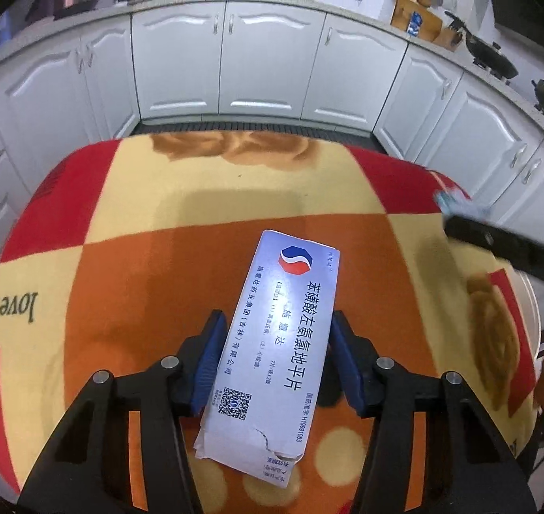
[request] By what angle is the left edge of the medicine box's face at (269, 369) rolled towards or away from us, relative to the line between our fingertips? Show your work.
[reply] Normal (right, down, forward): (0.05, -0.67, -0.74)
Line between the fingertips: (1.00, 0.01, -0.01)
Result: towards us by 3 degrees
